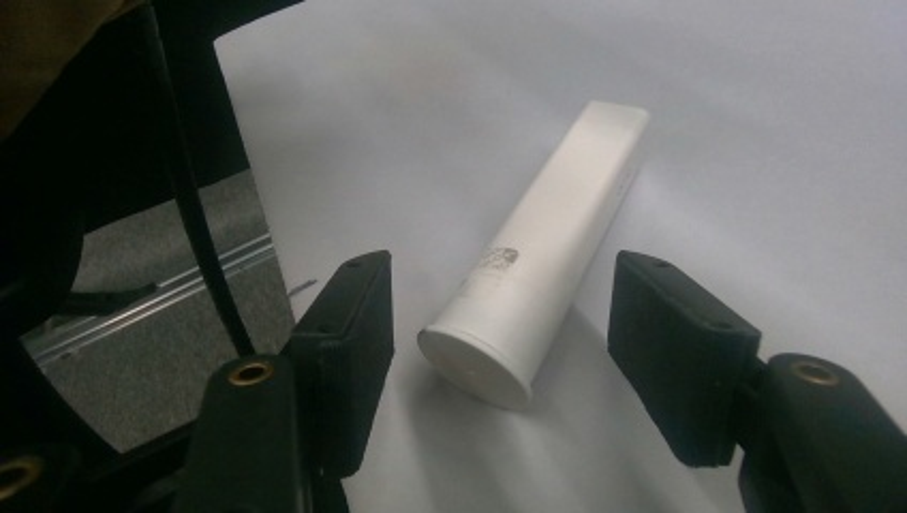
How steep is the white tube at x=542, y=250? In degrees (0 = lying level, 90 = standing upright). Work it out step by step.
Ends: lower x=461, y=389; upper x=627, y=102
Axis, upper to lower (right, down, forward): [-0.50, 0.69, -0.52]
Up: [-0.16, -0.61, -0.77]
Result: 3°
